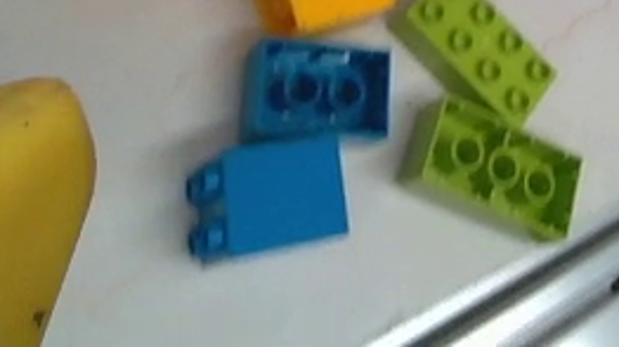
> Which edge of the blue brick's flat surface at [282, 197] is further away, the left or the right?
The right edge.
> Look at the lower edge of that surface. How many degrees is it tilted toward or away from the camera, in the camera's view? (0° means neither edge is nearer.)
Toward the camera by 5°.
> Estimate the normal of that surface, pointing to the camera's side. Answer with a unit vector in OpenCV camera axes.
(0.32, -0.11, -0.94)
